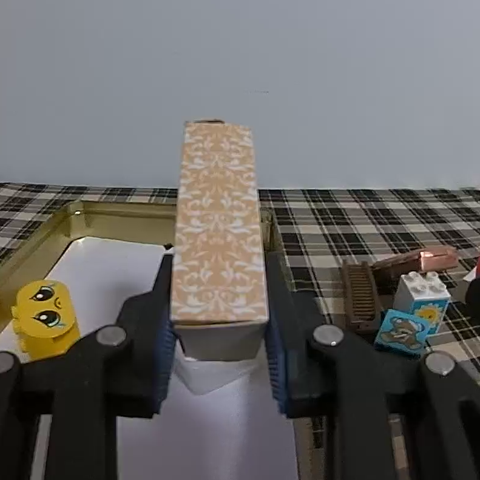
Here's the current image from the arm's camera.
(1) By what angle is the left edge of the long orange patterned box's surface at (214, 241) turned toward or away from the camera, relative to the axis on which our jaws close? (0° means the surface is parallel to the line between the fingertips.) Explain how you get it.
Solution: Normal (right, down, forward): (0.08, -0.53, -0.84)
Line between the fingertips: (1.00, 0.00, 0.07)
Result: 1 deg toward the camera
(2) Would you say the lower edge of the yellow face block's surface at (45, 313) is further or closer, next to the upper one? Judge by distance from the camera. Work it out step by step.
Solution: Normal (right, down, forward): (0.06, -0.87, -0.49)
Result: closer
